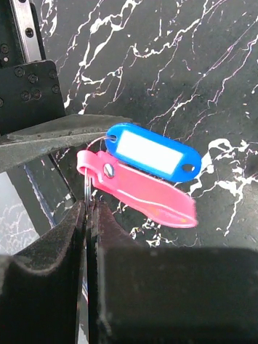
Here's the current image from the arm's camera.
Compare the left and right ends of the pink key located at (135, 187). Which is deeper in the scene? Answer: right
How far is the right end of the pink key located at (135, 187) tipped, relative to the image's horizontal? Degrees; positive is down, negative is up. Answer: 29
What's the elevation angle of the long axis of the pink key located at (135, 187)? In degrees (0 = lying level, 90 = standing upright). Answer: 51°
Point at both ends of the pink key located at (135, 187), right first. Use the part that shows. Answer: (198, 222) and (76, 155)
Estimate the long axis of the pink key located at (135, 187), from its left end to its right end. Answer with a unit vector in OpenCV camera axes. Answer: x=0.78, y=0.45, z=0.43
